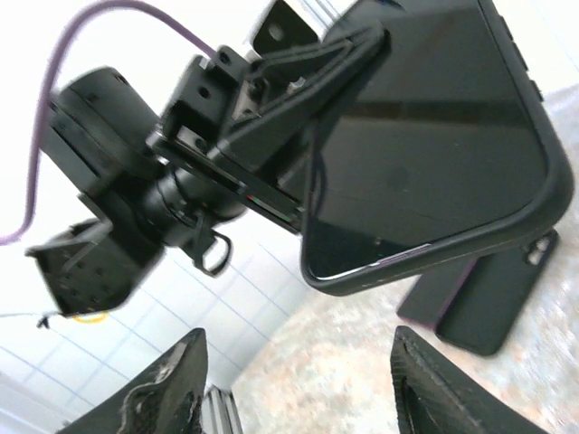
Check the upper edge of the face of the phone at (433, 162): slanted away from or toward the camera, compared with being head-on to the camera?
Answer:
away
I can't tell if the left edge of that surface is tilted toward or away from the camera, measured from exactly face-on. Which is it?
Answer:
away
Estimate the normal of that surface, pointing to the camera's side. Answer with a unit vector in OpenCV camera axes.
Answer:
(-0.74, -0.42, -0.52)
